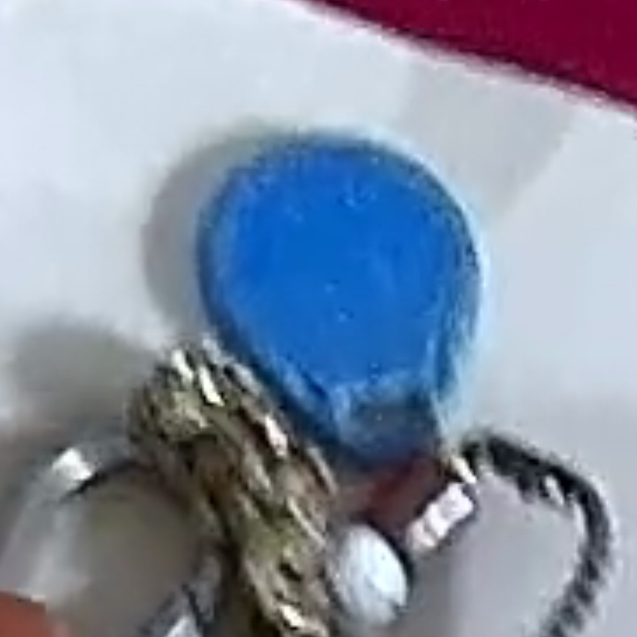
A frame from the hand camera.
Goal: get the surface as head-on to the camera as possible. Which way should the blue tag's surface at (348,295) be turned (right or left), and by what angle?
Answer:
turn it 10° left
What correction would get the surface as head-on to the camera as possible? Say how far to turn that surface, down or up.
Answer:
turn it 26° down
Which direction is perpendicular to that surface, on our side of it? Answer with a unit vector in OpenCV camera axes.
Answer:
x=0.14, y=-0.42, z=-0.90
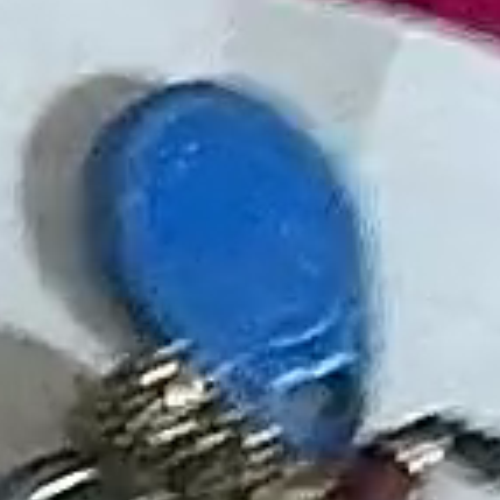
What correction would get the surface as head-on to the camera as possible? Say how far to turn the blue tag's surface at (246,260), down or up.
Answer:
turn it 29° down
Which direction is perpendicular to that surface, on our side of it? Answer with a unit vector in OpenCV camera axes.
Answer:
x=0.48, y=-0.42, z=-0.77
